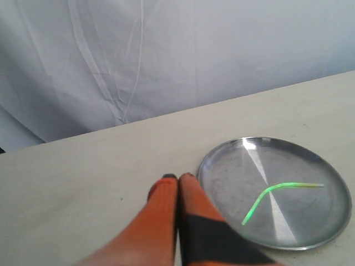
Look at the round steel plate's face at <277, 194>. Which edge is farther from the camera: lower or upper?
Upper
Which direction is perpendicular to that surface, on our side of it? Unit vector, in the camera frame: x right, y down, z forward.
[-0.06, -0.80, -0.60]
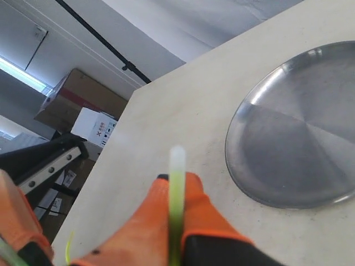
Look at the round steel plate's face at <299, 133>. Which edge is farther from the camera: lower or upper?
Upper
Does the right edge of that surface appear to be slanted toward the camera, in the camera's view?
Yes
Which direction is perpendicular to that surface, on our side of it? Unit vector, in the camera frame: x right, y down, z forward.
[-0.71, -0.51, -0.48]
